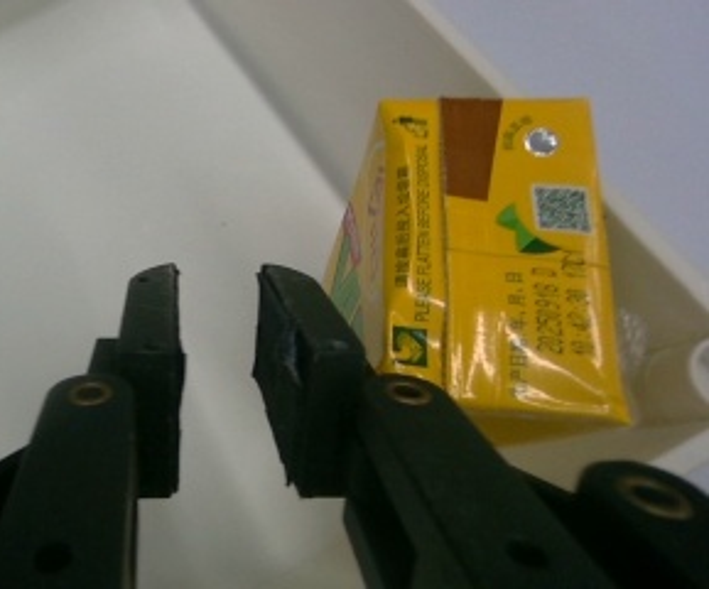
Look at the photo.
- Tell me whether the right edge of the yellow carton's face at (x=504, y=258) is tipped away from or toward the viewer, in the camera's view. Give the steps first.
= Normal (right, down, forward): (0.13, -0.30, -0.94)
Result: Away
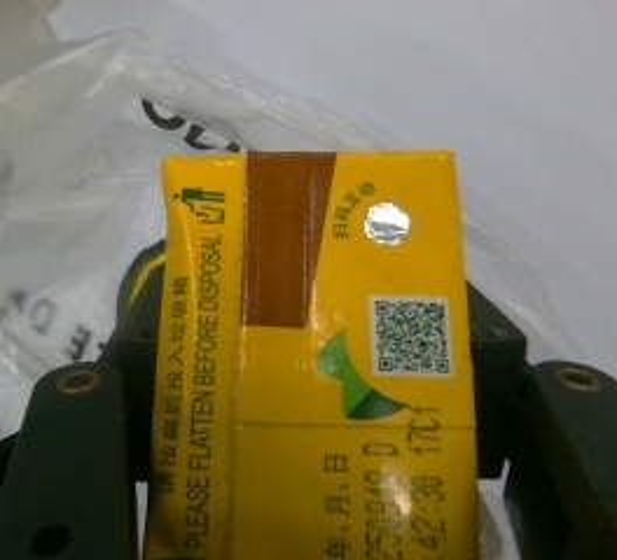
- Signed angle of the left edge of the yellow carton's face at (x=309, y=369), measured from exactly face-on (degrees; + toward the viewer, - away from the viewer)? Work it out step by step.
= Normal (right, down, forward): (0.03, -0.24, -0.97)
Result: 2
